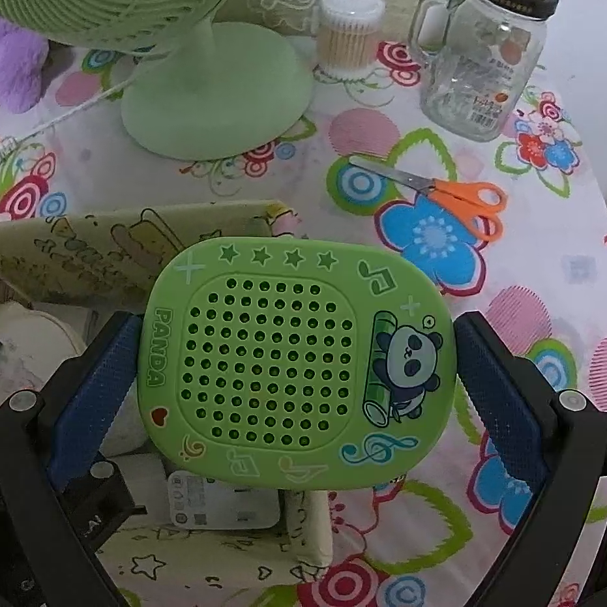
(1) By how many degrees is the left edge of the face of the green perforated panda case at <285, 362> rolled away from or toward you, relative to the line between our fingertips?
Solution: 0°.
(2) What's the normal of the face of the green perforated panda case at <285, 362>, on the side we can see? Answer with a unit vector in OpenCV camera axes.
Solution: (0.02, -0.18, -0.98)
